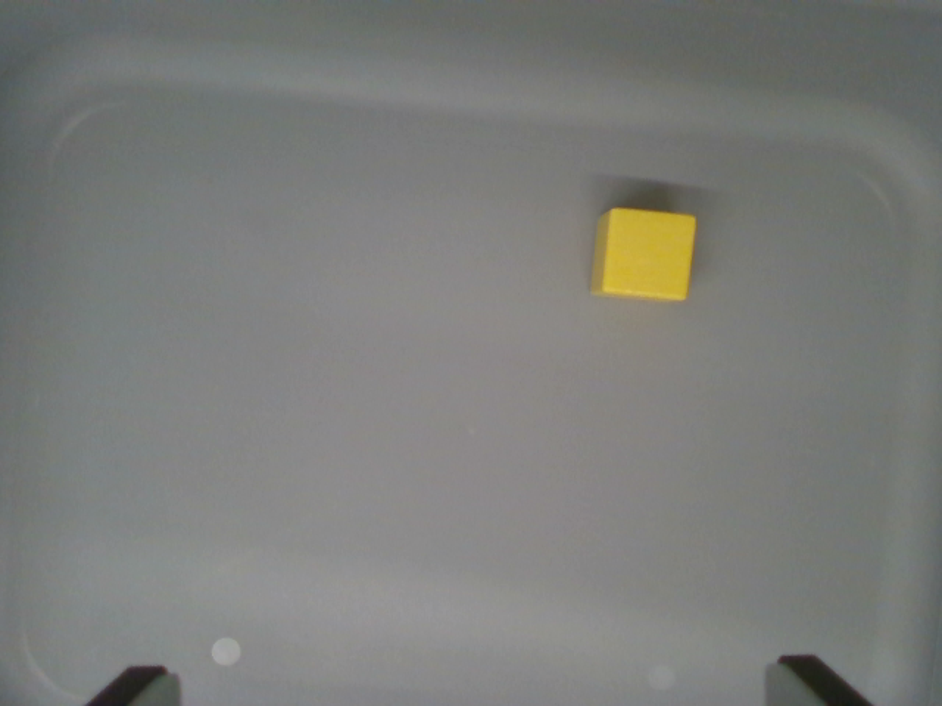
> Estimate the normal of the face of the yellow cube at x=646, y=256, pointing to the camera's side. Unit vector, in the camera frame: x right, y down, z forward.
(0.01, 0.06, -1.00)
